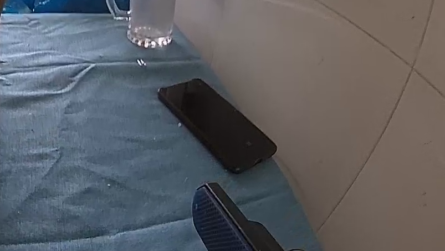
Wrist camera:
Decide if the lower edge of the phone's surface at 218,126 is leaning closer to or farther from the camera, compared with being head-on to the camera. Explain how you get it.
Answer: Normal (right, down, forward): [0.22, -0.77, -0.60]
Result: Closer
